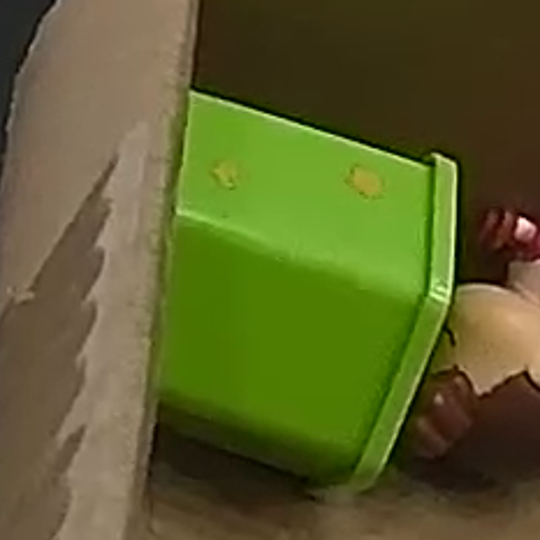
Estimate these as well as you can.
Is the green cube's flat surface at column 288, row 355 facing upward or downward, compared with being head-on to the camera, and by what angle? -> Down by 29 degrees
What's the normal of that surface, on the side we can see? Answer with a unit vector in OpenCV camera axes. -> (0.07, 0.43, -0.90)
